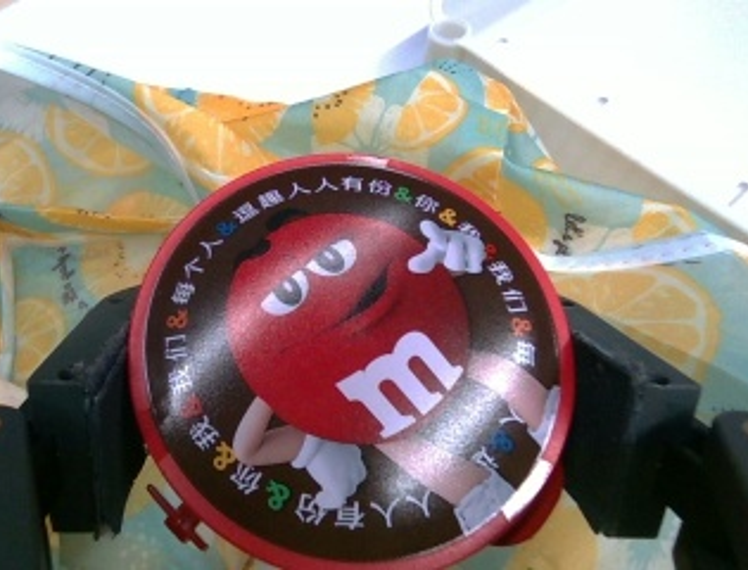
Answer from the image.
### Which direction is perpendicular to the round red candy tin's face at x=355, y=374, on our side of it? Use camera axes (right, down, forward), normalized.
[0.17, -0.40, -0.90]

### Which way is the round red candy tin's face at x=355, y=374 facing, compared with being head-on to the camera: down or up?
up

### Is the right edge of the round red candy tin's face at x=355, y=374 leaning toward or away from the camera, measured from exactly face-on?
away from the camera

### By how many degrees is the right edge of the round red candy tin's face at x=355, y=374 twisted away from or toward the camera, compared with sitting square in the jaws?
away from the camera by 1°

